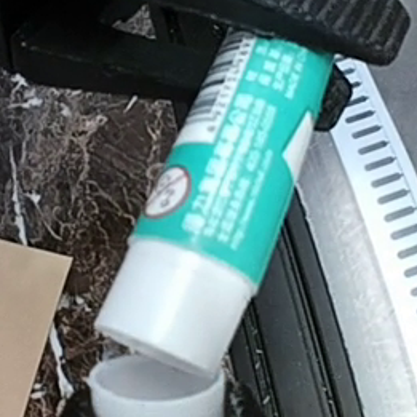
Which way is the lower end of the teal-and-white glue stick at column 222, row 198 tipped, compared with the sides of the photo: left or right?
left
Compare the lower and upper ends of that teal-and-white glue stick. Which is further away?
the upper end
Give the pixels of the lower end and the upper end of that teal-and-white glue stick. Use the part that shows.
column 155, row 359 and column 283, row 35
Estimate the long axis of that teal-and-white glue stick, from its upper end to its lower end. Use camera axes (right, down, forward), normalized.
x=-0.36, y=0.89, z=-0.29
